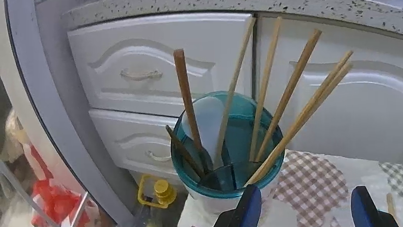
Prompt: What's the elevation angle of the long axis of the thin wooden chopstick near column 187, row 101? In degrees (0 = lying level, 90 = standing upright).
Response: 76°

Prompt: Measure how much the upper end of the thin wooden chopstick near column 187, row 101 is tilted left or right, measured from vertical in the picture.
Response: Left by 12°

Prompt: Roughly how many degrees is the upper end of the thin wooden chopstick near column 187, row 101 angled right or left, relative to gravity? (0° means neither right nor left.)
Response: Left by 1°

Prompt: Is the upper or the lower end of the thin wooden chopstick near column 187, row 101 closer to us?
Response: The upper end

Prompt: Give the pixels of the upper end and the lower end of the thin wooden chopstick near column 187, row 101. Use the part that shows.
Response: column 178, row 49 and column 200, row 152

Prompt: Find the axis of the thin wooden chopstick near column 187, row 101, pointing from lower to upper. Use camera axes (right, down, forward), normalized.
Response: x=-0.21, y=-0.90, z=-0.39

